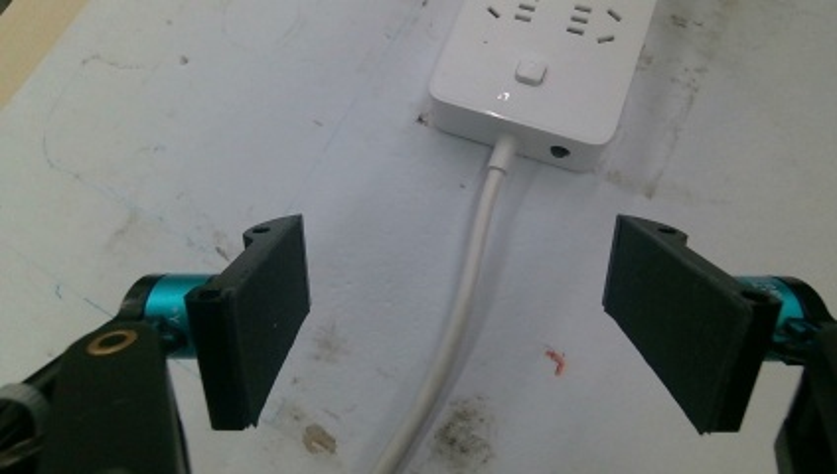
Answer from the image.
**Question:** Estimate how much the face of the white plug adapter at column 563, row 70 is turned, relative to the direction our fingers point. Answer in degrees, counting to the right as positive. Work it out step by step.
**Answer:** Normal (right, down, forward): [-0.10, -0.29, -0.95]
Fingers: [0.00, -0.32, 0.95]
Result: -7

